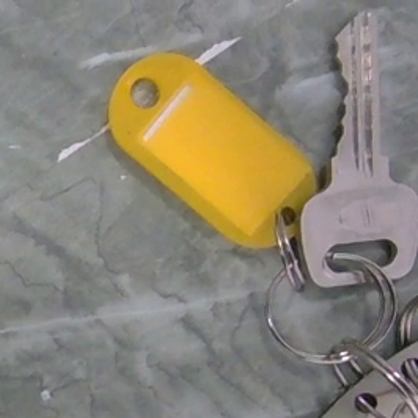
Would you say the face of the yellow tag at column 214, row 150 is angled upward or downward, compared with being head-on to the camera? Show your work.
Normal (right, down, forward): [0.30, -0.08, -0.95]
Result: upward
